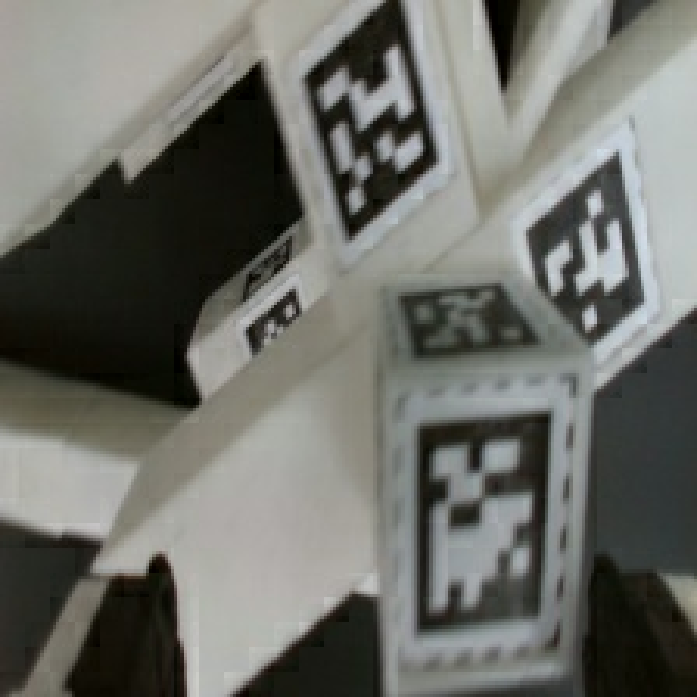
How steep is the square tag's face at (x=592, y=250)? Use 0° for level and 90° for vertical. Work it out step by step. Normal (right, down, forward): (0.03, 0.31, -0.95)
Up: (0.02, 0.31, -0.95)
Result: 1 deg
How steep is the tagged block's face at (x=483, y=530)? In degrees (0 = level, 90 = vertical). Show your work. Normal (right, down, forward): (0.03, 0.31, -0.95)
Up: (0.02, 0.31, -0.95)
Result: 0 deg
